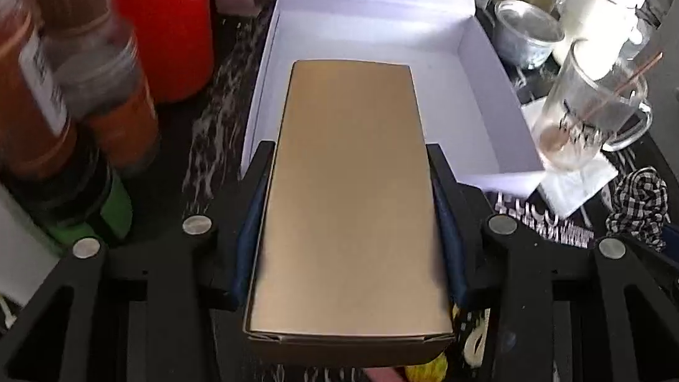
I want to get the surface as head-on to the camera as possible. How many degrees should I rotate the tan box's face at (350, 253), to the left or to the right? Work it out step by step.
Normal (right, down, forward): (0.04, -0.60, -0.80)
Result: turn it to the left by 4 degrees
